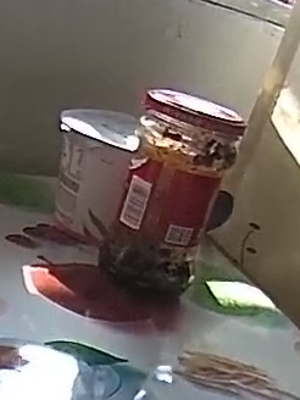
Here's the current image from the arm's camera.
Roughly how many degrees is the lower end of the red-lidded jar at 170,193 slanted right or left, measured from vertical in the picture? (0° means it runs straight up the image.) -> Left by 19°.
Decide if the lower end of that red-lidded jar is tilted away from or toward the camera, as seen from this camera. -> Away.
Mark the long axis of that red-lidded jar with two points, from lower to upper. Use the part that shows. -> 137,289 and 202,98
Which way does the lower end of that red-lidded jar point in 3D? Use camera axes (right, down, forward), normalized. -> [-0.30, 0.91, 0.28]
